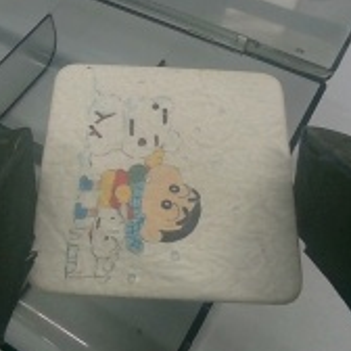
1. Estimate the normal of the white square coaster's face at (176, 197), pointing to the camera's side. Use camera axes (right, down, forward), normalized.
(0.10, -0.33, -0.94)
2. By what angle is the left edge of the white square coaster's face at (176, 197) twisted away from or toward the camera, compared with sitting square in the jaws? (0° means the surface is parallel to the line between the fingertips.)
0°.
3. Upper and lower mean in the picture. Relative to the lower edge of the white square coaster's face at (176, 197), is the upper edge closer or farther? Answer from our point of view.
Farther.
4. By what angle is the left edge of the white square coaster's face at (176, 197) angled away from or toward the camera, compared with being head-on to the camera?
Toward by 6°.
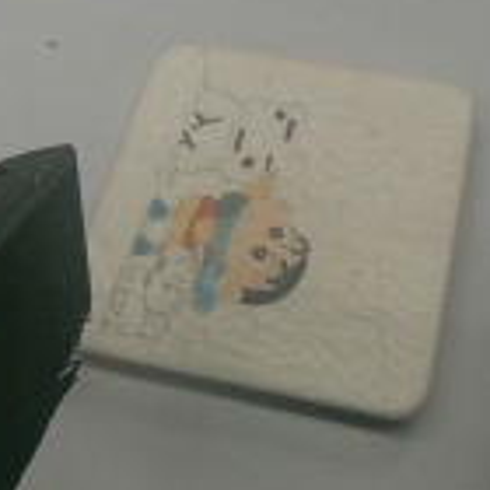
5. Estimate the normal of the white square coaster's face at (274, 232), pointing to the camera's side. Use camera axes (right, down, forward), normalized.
(-0.11, -0.39, -0.91)
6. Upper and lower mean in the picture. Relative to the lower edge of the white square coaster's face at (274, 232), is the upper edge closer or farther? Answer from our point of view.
Farther.
